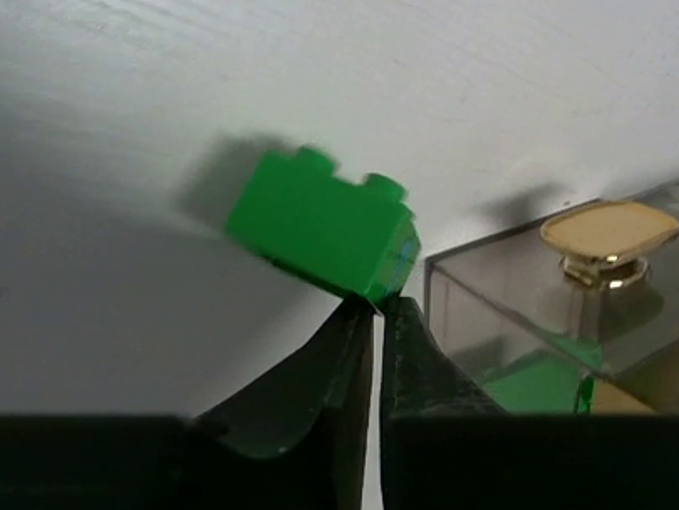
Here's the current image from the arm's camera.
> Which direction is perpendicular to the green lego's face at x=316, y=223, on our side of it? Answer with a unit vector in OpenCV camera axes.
x=-0.18, y=-0.19, z=-0.97
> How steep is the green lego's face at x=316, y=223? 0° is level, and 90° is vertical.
55°
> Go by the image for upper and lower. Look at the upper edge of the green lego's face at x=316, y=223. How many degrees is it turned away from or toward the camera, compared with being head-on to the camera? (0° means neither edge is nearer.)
14° away
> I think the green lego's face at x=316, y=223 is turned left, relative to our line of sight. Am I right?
yes
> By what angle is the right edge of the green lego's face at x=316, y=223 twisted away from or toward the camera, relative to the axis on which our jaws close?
4° toward
